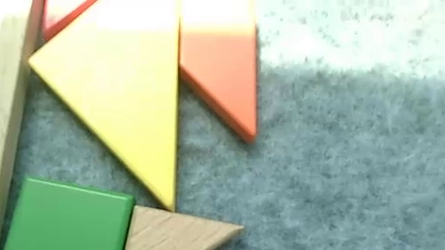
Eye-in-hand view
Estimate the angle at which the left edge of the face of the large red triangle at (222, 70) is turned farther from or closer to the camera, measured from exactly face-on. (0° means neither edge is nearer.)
7 degrees closer to the camera
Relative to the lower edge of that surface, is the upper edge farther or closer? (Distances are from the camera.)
farther
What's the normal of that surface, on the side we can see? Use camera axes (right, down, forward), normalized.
x=0.10, y=-0.41, z=-0.91
